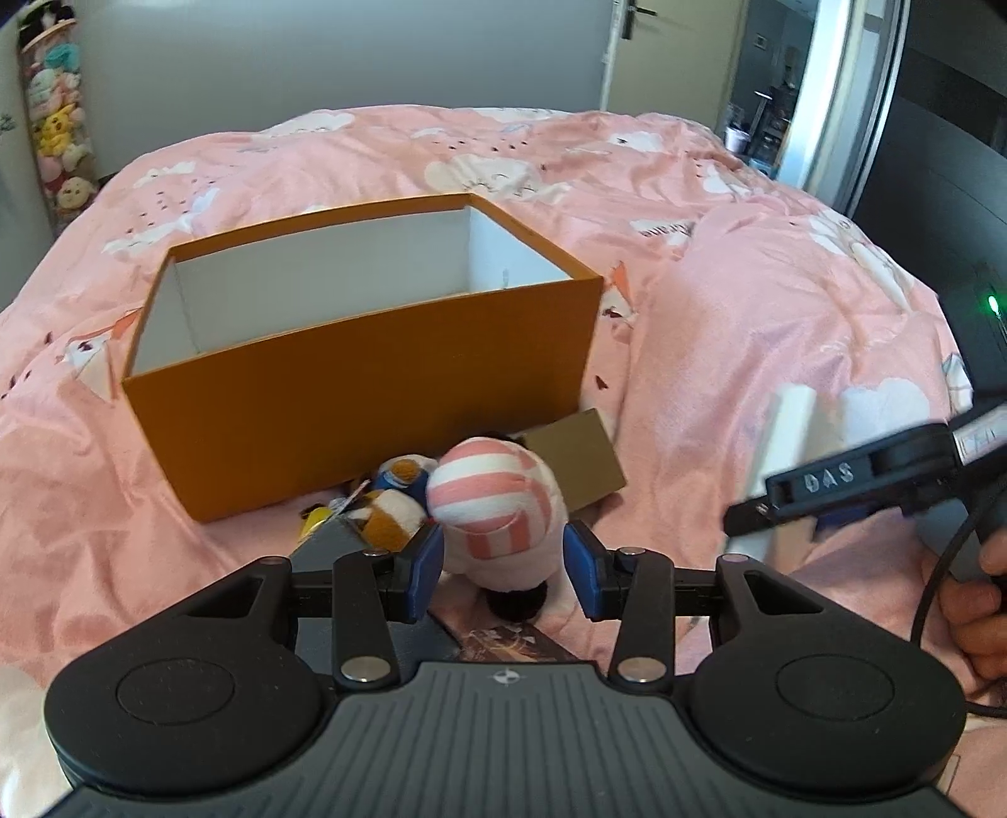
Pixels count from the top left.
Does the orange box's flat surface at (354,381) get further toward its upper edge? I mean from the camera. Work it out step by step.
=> Normal (right, down, forward): [0.46, 0.59, -0.66]
Result: No.
